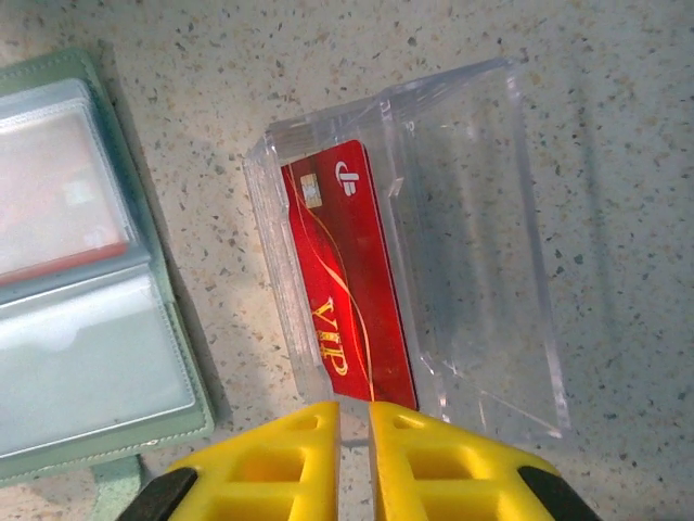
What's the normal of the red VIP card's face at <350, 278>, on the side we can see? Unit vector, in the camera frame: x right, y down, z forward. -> [-0.69, 0.24, -0.68]
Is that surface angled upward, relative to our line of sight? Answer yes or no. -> No
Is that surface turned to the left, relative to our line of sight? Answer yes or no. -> Yes
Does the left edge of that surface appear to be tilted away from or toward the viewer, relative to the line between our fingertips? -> Away
